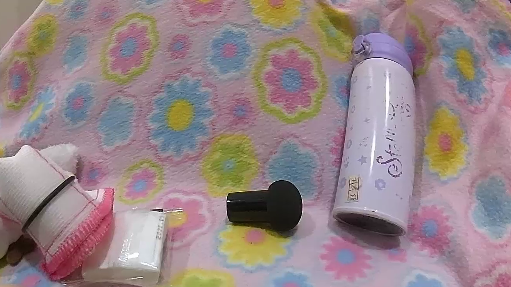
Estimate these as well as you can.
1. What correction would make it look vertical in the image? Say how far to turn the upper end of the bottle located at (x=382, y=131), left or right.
Turn it left by 3 deg.
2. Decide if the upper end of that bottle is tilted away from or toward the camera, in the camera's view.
Away.
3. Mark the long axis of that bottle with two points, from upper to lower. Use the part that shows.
(x=380, y=33) and (x=369, y=231)
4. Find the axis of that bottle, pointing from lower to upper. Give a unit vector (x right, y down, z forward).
[0.23, -0.89, 0.40]
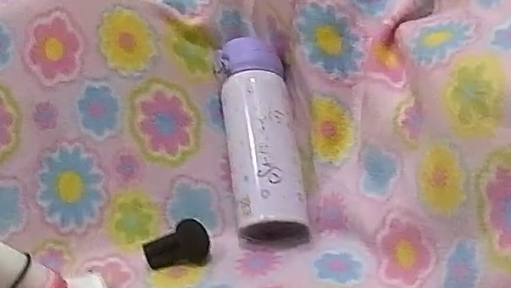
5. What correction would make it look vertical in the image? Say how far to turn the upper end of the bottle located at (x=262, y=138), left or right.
Turn it right by 7 deg.
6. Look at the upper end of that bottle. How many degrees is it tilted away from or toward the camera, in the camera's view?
Away by 27 deg.
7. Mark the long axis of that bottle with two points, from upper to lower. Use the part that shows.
(x=247, y=37) and (x=272, y=241)
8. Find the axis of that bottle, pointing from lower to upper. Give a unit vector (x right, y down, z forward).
[-0.08, -0.90, 0.43]
